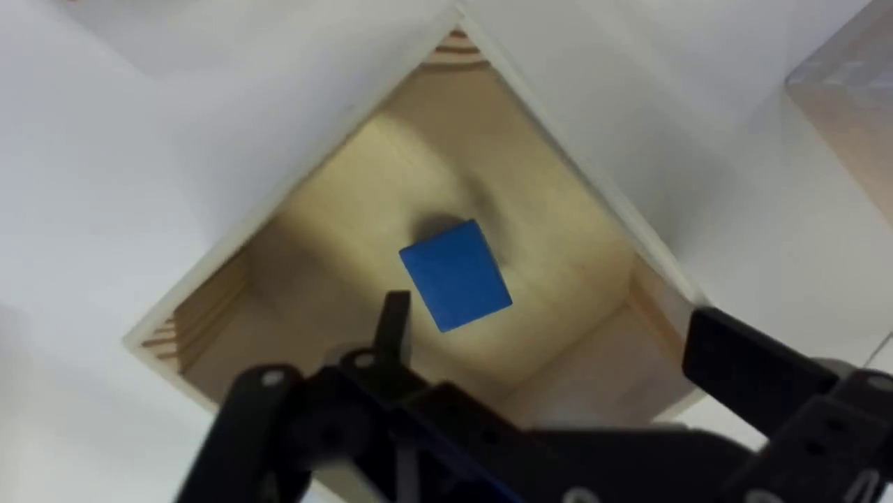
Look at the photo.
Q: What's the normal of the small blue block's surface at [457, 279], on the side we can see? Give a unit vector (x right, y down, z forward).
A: (-0.02, 0.18, -0.98)
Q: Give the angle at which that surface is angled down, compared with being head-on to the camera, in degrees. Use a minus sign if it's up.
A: 13
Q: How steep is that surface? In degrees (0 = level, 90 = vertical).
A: 9°
